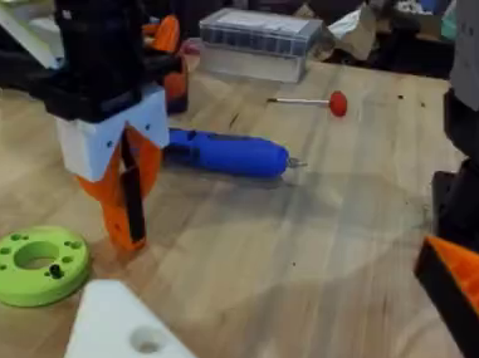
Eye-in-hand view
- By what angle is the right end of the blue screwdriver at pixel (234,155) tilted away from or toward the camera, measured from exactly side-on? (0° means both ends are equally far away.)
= toward by 9°
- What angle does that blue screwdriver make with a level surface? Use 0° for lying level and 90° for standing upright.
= 1°
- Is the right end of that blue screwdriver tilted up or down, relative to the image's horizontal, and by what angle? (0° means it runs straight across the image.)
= down by 8°
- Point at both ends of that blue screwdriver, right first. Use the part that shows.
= (304,164) and (164,145)
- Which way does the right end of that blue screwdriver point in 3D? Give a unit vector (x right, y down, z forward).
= (0.98, 0.15, -0.13)
